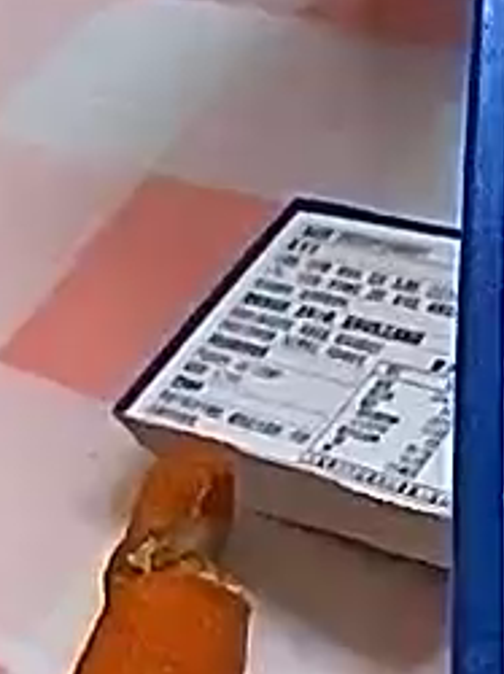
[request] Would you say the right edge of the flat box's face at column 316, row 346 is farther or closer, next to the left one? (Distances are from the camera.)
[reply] closer
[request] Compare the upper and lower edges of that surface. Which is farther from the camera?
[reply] upper
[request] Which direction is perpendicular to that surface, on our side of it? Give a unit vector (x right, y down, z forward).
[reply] [-0.40, -0.75, -0.52]
